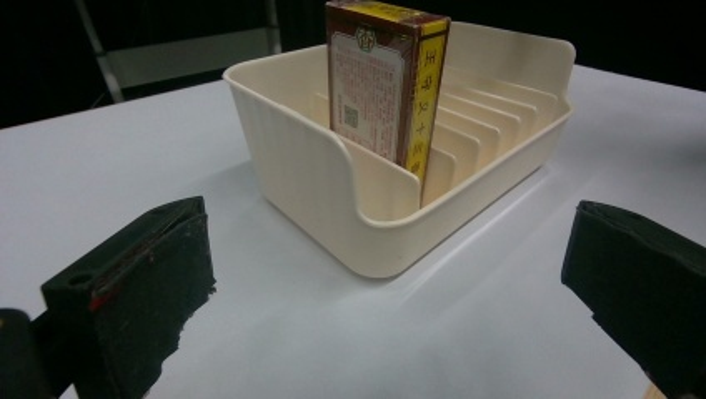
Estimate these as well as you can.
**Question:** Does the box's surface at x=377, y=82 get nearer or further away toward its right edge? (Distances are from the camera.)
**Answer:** Nearer

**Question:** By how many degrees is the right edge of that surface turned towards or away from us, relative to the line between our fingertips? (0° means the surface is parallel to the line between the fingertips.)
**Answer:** 48 degrees towards

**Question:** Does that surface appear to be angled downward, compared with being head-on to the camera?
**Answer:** Yes

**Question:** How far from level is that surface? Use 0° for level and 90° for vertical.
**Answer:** 89 degrees

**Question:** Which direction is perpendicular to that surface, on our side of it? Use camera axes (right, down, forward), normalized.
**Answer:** x=-0.75, y=0.41, z=-0.52

